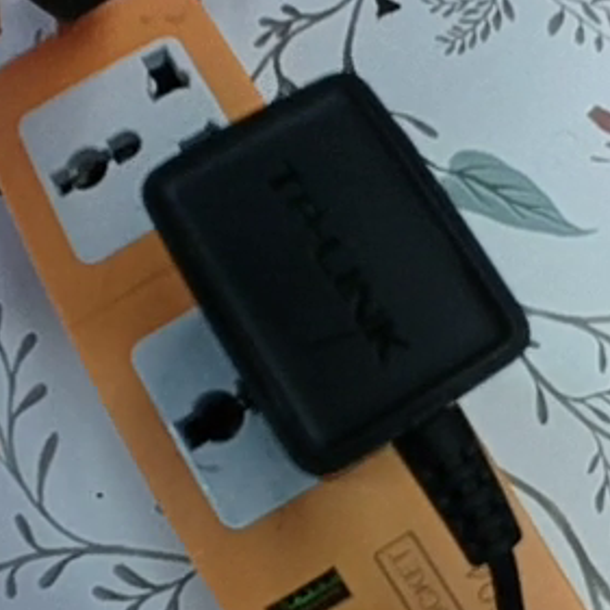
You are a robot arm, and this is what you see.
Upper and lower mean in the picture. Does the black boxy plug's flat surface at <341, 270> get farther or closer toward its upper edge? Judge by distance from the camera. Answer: farther
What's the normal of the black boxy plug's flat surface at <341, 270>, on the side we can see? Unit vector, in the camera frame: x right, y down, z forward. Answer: (-0.04, -0.25, -0.97)
